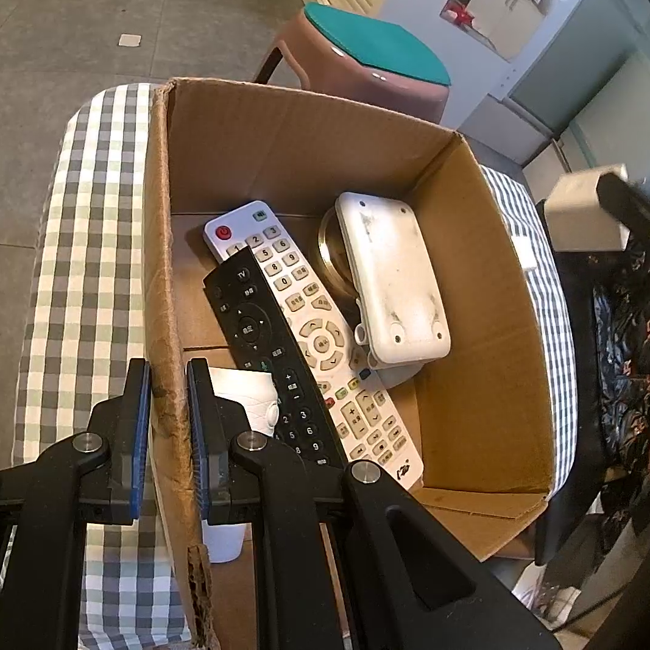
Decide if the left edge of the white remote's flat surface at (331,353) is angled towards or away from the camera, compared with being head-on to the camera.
towards
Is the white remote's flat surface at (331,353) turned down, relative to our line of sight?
no
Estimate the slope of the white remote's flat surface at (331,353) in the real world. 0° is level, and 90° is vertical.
1°
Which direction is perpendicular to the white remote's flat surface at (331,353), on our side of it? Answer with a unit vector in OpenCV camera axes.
x=0.47, y=-0.27, z=-0.84
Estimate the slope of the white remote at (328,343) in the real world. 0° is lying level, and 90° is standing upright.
1°
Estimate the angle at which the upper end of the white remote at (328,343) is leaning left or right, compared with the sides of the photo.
left by 29°
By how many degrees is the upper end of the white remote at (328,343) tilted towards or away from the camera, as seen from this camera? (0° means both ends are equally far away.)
towards by 4°
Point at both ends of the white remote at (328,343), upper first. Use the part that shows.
(239,199) and (401,492)
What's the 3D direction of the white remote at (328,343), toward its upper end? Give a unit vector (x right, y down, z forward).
x=-0.51, y=-0.86, z=-0.01
